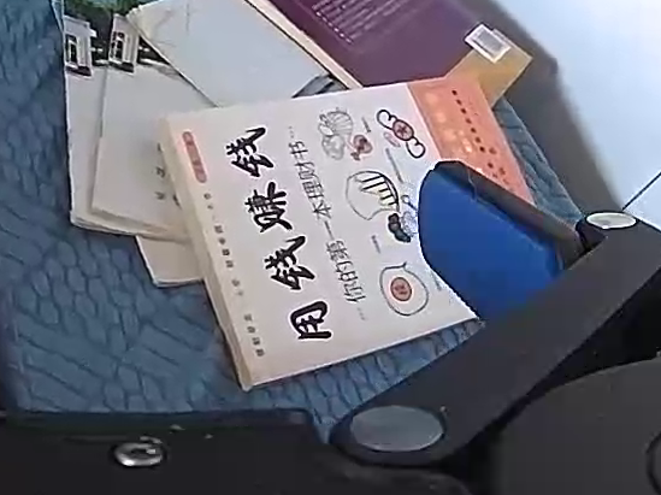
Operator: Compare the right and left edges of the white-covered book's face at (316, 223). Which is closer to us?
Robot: The left edge
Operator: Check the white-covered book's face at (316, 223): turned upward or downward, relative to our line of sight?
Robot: Upward
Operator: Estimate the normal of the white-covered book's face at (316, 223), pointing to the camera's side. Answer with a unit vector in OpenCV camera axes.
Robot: x=0.43, y=-0.39, z=-0.82
